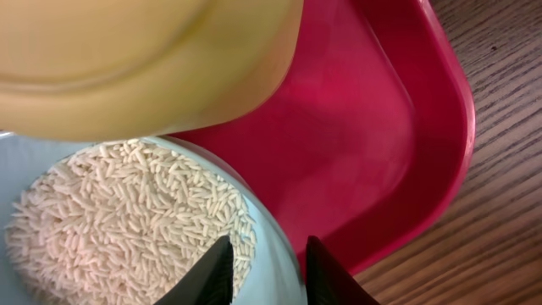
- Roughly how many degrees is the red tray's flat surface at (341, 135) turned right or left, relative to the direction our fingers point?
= 3 degrees right
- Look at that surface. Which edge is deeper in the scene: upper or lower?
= the lower edge
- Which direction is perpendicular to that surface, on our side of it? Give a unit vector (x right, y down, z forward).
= x=0.04, y=0.25, z=-0.97
